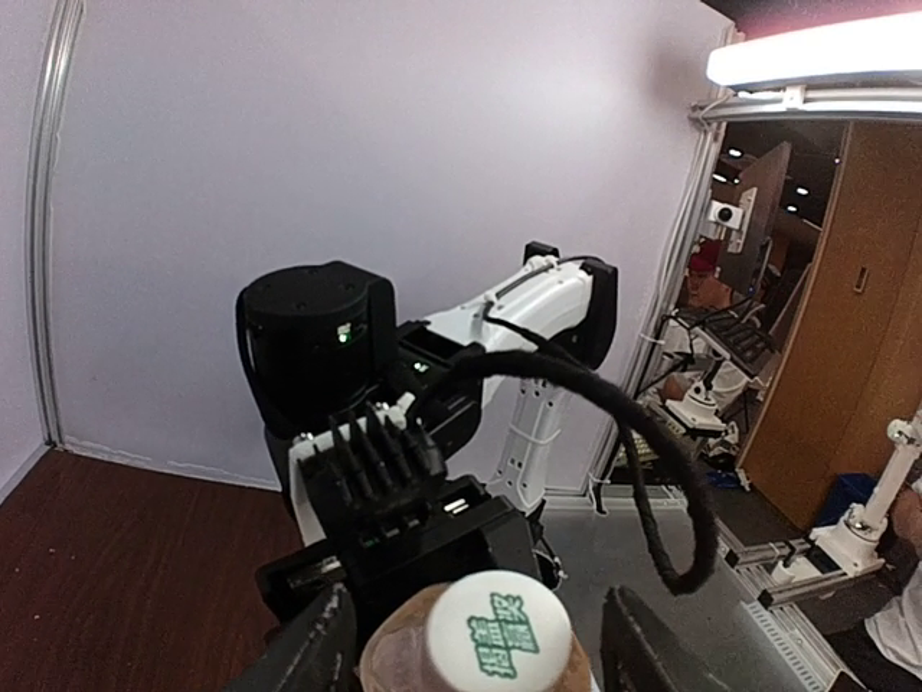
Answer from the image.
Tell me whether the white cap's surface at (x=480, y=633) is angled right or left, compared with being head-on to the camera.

Right.

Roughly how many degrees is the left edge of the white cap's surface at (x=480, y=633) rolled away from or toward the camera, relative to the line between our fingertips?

Toward by 10 degrees.

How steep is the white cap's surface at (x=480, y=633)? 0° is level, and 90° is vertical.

17 degrees.

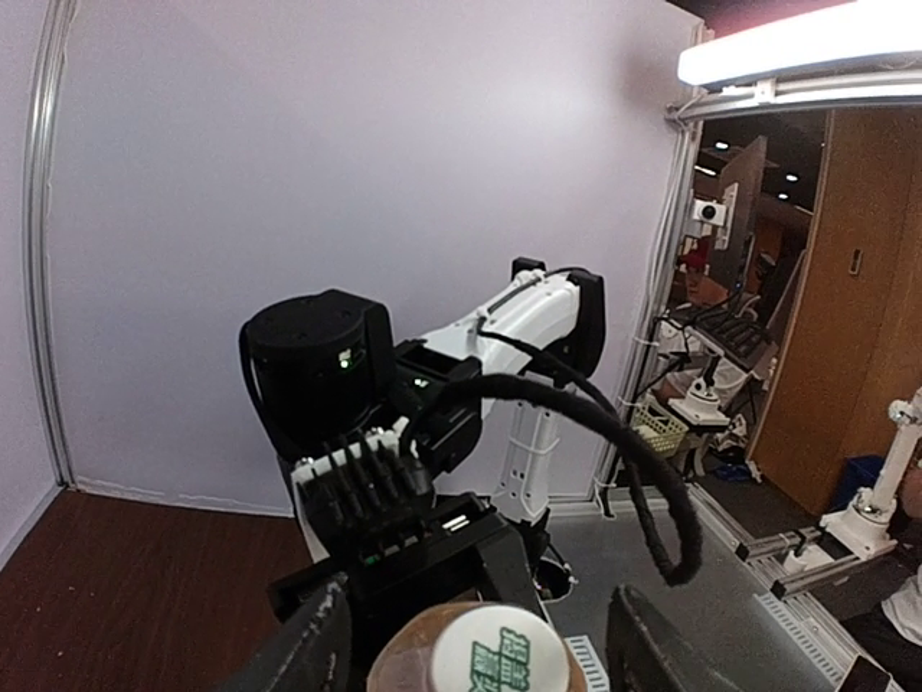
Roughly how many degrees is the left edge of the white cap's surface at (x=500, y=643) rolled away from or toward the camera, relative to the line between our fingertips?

Toward by 15 degrees.

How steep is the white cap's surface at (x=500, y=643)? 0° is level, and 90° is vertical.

15 degrees.

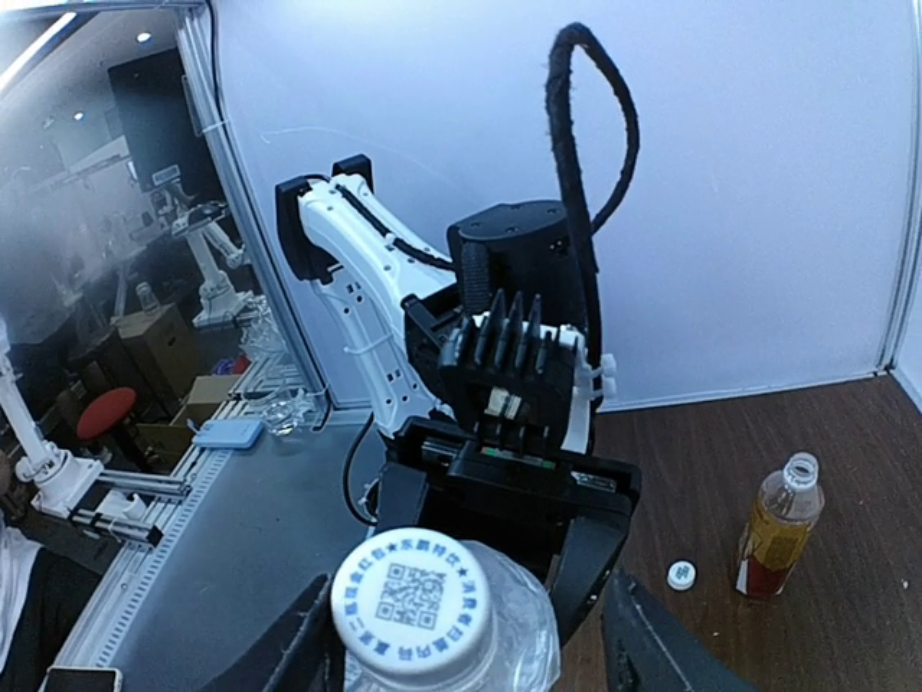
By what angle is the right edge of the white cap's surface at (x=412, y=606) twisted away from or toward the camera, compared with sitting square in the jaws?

Toward by 3 degrees.

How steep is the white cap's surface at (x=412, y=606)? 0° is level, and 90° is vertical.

20 degrees.

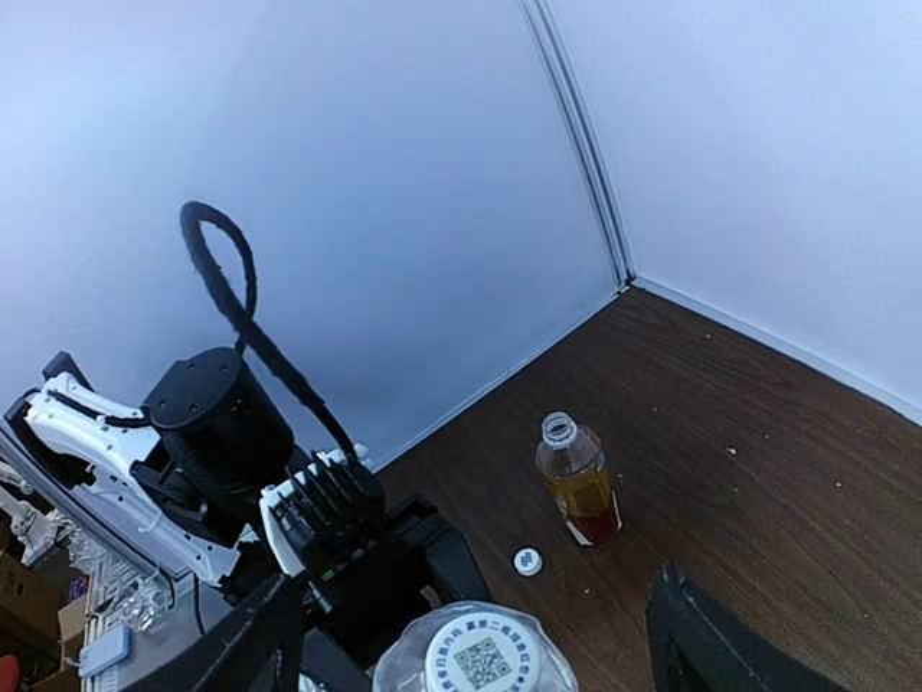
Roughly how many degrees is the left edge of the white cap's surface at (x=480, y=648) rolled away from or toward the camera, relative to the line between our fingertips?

Toward by 5 degrees.

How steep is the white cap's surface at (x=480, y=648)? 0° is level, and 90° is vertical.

28 degrees.

